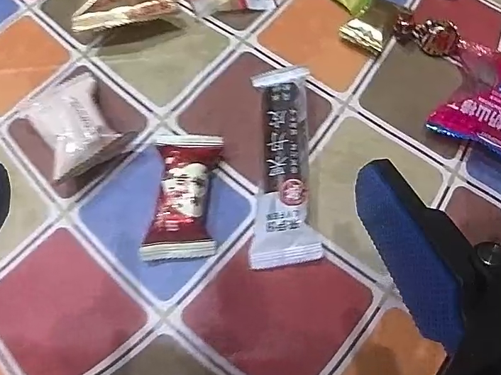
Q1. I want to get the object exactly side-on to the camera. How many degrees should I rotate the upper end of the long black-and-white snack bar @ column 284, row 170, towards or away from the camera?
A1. turn it towards the camera by 22°

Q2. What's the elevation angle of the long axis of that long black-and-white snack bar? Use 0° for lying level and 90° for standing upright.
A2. 4°

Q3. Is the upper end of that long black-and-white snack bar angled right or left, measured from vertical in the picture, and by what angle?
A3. right by 1°

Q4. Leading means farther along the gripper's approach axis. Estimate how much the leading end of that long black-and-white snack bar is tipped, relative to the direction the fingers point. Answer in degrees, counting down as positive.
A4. -38

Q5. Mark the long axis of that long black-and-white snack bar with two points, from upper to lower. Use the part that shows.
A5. column 284, row 67 and column 279, row 271

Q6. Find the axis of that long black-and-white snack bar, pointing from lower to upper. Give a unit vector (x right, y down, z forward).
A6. x=0.05, y=-0.95, z=0.32

